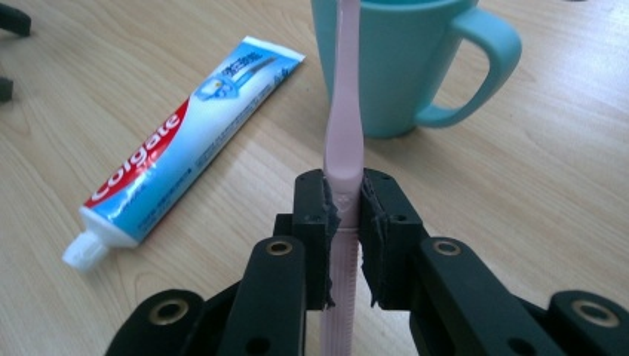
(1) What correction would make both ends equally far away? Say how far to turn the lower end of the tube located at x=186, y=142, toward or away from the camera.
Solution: Turn it 26° away from the camera
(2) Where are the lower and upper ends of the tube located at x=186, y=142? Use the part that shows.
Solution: x=74, y=267 and x=283, y=34
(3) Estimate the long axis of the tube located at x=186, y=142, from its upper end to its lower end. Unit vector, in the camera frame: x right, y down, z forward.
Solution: x=-0.43, y=0.75, z=-0.49
